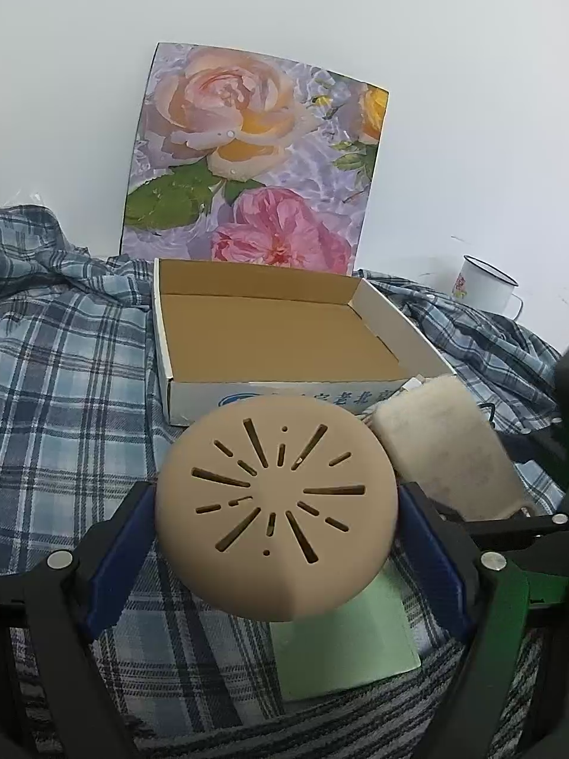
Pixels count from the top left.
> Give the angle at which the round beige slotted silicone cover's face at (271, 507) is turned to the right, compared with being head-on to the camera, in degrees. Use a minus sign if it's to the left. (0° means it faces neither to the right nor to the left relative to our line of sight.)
-1
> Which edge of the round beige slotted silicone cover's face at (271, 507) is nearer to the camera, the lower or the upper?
lower
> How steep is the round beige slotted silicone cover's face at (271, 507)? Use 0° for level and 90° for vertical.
15°
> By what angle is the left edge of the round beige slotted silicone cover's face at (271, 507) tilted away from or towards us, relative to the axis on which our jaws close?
away by 1°
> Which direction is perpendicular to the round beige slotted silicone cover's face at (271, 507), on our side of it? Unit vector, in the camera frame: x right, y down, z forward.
[0.01, -0.66, -0.75]
